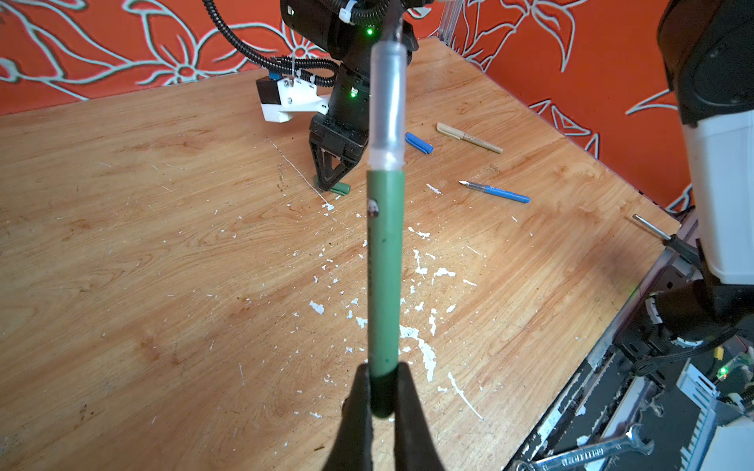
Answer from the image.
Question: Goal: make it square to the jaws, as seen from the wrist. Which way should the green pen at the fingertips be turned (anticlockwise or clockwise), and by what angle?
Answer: Turn it anticlockwise by 1 deg

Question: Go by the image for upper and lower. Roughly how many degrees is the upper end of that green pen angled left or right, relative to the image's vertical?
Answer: Right by 1 deg

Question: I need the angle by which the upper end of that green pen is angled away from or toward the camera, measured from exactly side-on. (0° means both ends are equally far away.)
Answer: Toward by 9 deg

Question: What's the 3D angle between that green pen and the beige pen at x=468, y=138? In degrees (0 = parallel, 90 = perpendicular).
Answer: 71 deg

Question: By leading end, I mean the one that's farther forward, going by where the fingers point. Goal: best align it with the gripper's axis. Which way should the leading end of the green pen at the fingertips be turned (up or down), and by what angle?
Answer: Turn it down by 70 deg

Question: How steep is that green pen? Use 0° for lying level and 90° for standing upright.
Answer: 41 deg

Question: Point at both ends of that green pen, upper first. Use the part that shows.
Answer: x=389, y=25 and x=383, y=417

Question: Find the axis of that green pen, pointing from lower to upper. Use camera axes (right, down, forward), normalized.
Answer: x=0.01, y=-0.99, z=-0.15

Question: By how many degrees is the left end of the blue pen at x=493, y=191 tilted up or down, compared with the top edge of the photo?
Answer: Up by 15 deg

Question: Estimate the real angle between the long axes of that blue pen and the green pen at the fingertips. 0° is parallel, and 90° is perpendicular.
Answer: 77 deg

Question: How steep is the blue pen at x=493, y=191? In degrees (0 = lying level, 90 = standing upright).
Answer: 2 deg

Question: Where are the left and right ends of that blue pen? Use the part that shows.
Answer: x=459, y=182 and x=530, y=201

